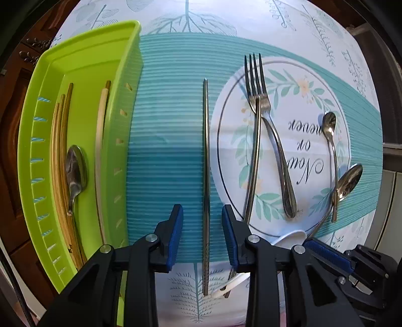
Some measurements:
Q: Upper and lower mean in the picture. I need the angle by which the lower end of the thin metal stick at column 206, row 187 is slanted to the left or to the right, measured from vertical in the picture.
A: 0°
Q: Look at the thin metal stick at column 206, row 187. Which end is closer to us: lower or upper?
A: upper
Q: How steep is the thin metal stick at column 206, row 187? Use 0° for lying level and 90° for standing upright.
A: 0°
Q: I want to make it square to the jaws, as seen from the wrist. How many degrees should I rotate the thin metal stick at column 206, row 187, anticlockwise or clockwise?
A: turn it 1° clockwise
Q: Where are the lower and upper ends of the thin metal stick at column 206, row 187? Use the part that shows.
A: column 205, row 295 and column 205, row 78
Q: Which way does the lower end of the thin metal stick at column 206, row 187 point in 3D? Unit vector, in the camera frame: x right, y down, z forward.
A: [0.01, 1.00, 0.08]
